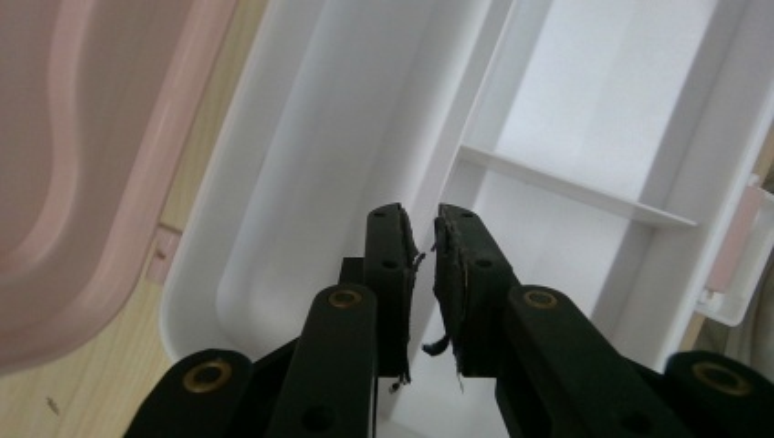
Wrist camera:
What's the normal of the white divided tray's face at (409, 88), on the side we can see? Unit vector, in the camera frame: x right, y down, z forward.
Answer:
x=-0.20, y=-0.05, z=-0.98
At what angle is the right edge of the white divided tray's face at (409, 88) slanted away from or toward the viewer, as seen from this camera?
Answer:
9° toward
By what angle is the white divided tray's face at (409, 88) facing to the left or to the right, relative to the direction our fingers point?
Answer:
12° left
